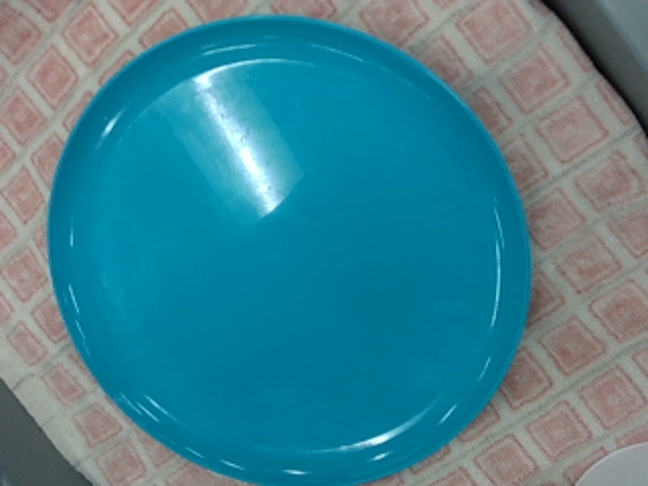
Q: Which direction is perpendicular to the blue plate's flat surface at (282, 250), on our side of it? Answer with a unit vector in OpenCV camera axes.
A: [-0.19, 0.21, -0.96]
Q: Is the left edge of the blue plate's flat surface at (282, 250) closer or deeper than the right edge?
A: deeper
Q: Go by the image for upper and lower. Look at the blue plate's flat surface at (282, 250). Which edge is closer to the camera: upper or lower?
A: the upper edge
